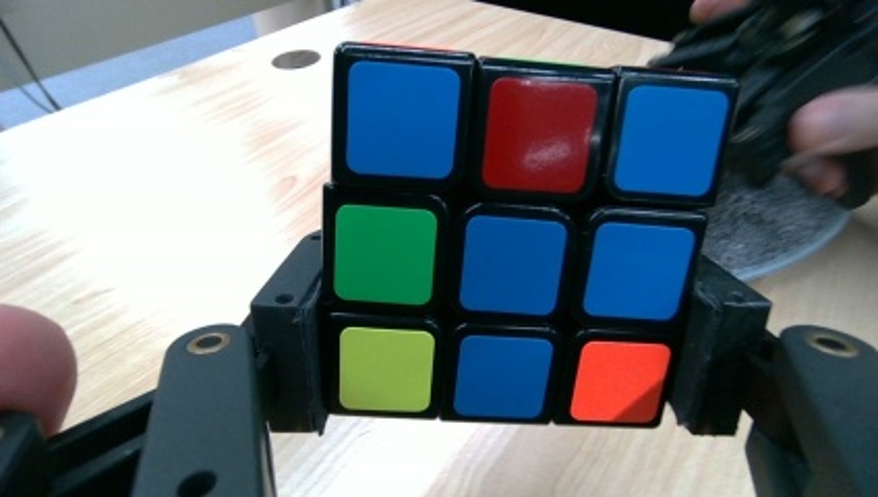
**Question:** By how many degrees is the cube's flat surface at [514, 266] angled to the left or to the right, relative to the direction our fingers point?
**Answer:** to the left by 1 deg

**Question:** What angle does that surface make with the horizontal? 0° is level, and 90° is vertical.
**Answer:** 62 deg

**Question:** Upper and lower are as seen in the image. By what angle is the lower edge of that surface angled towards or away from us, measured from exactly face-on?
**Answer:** away from us by 19 deg

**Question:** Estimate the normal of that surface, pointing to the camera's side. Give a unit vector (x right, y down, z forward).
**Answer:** (-0.02, 0.29, -0.96)

